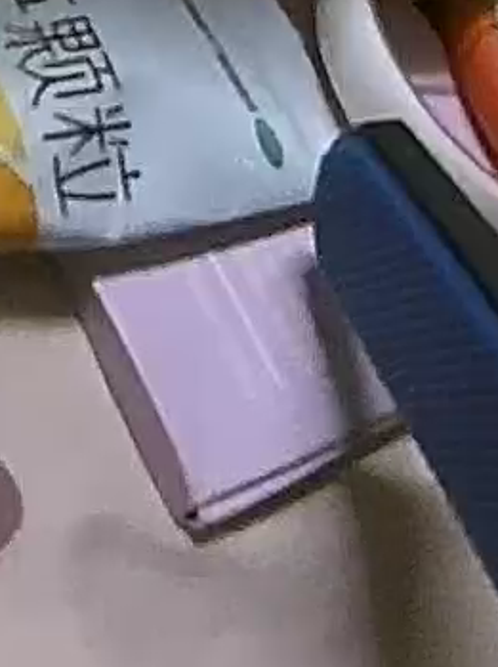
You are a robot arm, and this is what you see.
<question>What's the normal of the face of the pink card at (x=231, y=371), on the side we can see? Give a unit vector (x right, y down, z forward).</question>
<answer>x=0.40, y=-0.35, z=-0.84</answer>
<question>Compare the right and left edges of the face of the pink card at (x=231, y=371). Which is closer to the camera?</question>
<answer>The left edge.</answer>
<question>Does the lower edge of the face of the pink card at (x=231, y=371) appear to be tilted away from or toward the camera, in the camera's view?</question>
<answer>Toward the camera.</answer>
